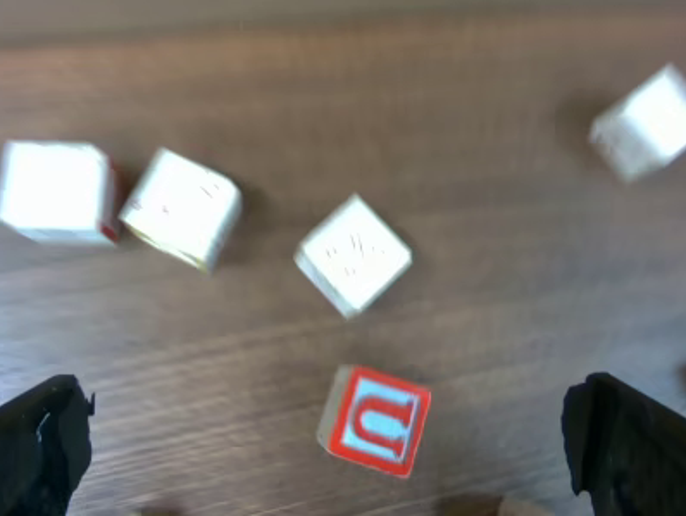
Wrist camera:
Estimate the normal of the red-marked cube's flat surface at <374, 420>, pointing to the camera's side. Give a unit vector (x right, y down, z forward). [0.11, -0.17, -0.98]
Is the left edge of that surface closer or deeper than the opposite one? closer
